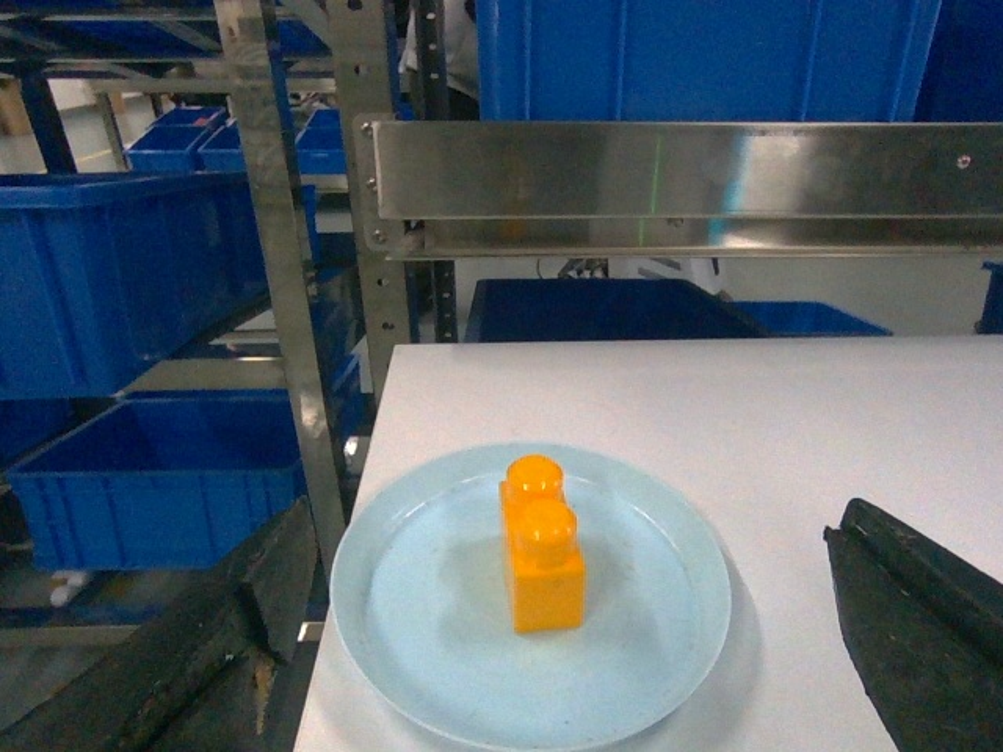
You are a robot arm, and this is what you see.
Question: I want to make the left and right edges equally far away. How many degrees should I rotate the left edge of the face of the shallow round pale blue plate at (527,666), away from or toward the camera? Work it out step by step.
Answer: Normal (right, down, forward): x=0.01, y=-0.88, z=-0.48
Result: turn it 2° away from the camera

